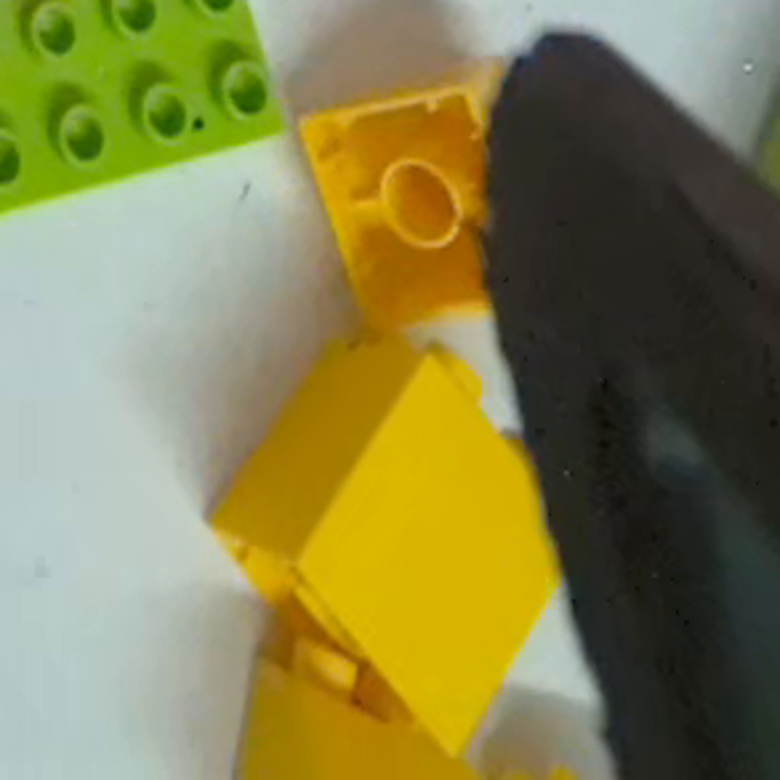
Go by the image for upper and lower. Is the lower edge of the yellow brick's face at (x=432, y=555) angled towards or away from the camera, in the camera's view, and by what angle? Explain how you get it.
Normal (right, down, forward): x=0.49, y=0.04, z=-0.87
Result: away from the camera by 6°
